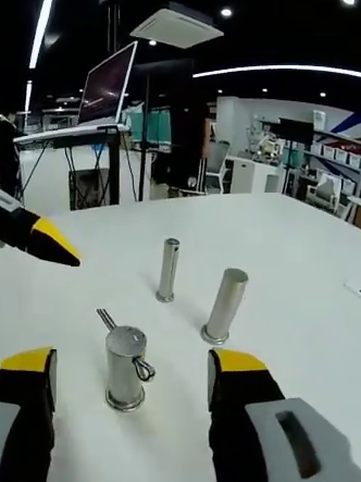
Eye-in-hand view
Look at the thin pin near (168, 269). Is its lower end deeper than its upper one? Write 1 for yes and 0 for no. 1
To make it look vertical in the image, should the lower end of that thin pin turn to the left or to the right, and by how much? Turn it 7° to the right.
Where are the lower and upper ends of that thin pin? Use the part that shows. (164, 302) and (172, 237)
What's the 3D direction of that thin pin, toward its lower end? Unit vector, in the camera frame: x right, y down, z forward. [-0.11, 0.90, 0.41]
